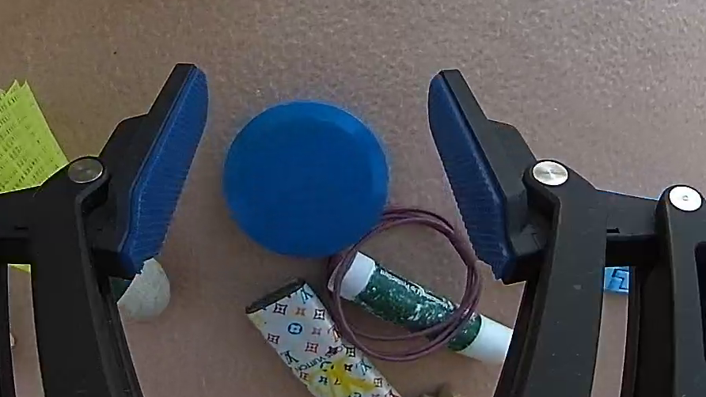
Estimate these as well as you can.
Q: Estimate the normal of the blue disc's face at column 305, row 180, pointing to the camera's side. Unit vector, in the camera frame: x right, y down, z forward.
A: x=0.15, y=0.18, z=-0.97
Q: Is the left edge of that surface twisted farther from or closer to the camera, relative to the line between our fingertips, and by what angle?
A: Closer to the camera by 4°
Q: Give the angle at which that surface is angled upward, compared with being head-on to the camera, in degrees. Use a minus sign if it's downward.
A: -9
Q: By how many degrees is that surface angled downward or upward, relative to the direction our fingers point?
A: Upward by 34°
